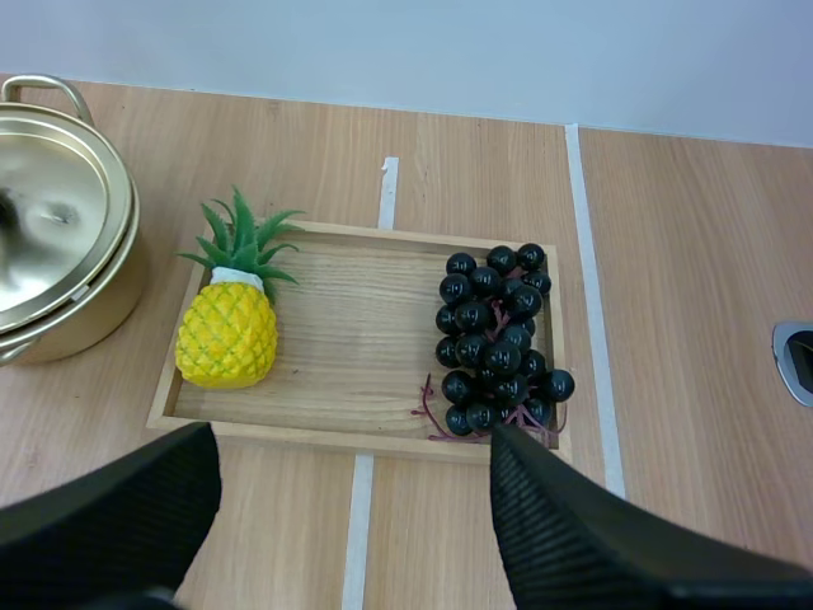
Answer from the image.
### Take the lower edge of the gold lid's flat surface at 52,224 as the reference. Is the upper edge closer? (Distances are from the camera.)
No.

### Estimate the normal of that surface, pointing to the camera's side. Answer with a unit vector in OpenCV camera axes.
x=0.10, y=-0.45, z=-0.89

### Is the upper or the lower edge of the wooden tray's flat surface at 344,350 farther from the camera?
Upper.

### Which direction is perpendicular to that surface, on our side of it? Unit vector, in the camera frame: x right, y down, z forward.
x=0.06, y=-0.43, z=-0.90

